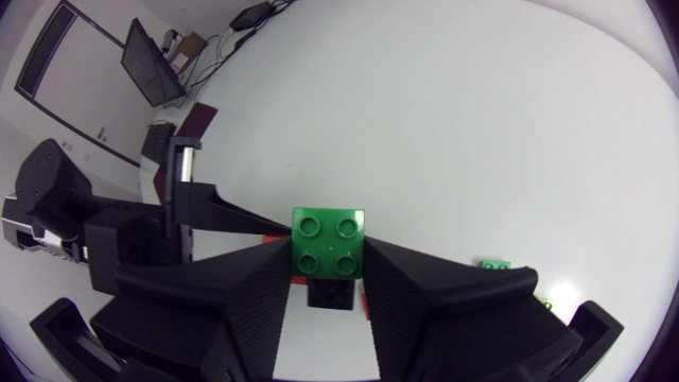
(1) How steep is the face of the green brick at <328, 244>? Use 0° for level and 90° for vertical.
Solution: 29 degrees.
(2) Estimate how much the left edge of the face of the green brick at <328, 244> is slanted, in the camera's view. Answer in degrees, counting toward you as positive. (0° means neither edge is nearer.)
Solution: -5
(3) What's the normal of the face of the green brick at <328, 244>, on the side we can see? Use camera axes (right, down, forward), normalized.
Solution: [-0.04, -0.09, -0.99]
